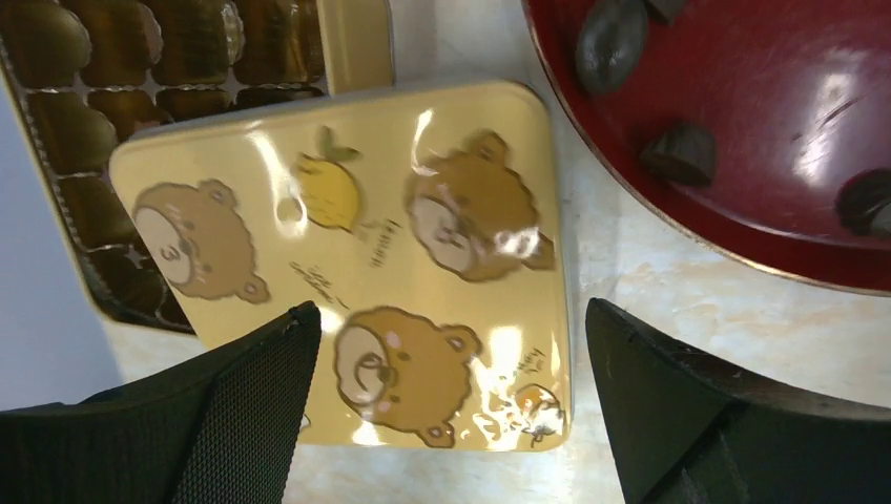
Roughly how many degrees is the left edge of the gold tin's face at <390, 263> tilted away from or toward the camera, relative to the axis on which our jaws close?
Away from the camera by 10°
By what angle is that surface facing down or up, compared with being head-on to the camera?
Down by 29°
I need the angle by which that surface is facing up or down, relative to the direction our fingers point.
Up by 23°
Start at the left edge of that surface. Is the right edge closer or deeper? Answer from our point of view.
Closer
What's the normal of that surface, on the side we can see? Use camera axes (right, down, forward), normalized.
(-0.19, 0.44, -0.88)
